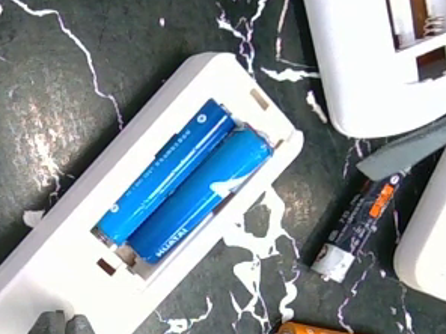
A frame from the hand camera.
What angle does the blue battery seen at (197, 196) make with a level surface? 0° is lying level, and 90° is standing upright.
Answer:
6 degrees
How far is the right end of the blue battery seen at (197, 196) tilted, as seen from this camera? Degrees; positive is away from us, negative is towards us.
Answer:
3
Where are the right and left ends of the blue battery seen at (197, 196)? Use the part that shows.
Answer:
(258, 135) and (138, 254)
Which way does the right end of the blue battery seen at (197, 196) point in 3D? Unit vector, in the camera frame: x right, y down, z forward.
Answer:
x=0.70, y=-0.71, z=0.12
